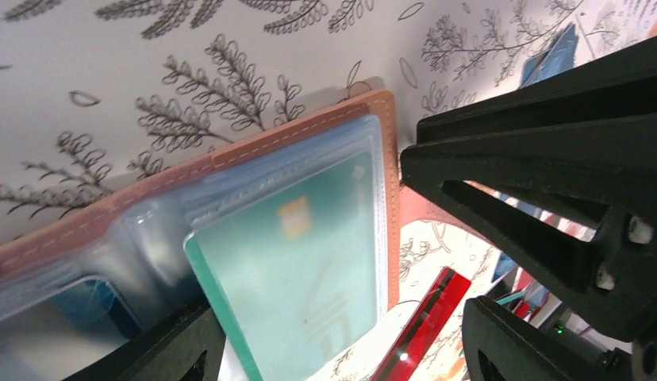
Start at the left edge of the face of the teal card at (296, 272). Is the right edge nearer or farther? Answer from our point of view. Farther
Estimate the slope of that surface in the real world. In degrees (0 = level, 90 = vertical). 3 deg
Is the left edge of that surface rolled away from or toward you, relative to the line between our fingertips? Toward
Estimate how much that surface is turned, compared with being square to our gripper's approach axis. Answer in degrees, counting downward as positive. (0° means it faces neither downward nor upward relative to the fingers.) 4
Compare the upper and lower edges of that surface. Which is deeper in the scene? Lower
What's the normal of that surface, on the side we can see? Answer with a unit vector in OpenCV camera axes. (0.62, 0.36, -0.70)
